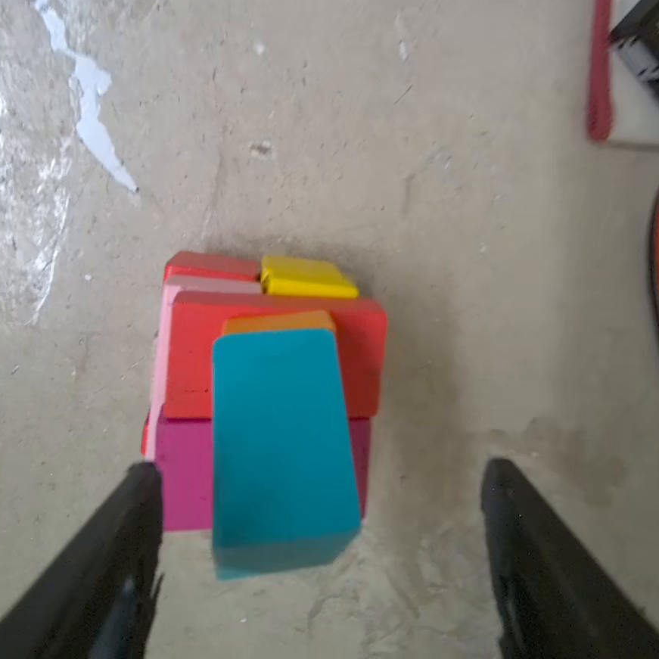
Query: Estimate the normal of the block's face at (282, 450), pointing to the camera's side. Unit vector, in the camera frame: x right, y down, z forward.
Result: (0.17, -0.34, -0.92)
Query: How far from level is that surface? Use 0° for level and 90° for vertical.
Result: 38 degrees
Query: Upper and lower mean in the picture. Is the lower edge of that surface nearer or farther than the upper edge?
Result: nearer
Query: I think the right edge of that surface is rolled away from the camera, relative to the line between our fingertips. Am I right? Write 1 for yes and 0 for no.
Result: 1
